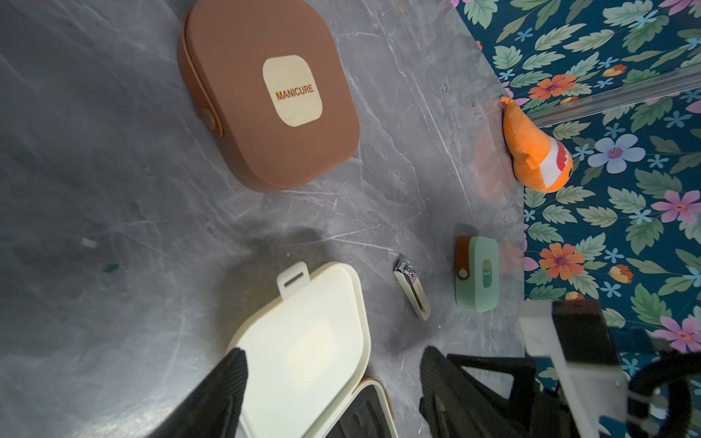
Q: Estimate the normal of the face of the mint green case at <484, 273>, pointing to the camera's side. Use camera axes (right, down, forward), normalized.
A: [0.68, -0.05, -0.73]
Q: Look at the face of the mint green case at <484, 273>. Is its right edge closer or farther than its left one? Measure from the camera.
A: Farther.
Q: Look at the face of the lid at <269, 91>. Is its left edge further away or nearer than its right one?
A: Nearer.
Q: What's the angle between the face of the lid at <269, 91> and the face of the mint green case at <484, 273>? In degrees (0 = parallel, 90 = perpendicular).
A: 1 deg.
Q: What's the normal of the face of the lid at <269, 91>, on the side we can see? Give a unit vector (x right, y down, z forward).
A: [0.69, -0.05, -0.72]
